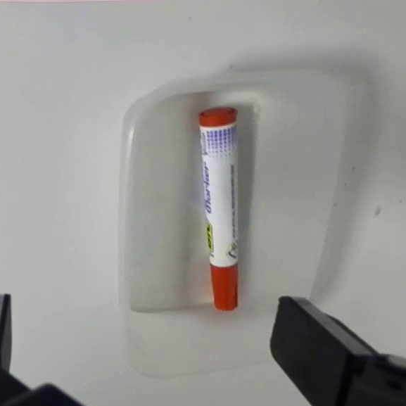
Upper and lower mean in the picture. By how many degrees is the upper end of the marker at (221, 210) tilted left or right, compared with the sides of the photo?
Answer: 2 deg left
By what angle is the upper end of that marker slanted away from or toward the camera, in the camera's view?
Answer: 27 deg toward
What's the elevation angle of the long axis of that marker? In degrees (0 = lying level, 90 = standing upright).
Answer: 3 deg
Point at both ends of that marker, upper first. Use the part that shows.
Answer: (217, 107) and (225, 310)
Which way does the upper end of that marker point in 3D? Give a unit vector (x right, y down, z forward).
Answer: x=-0.07, y=-0.90, z=-0.43
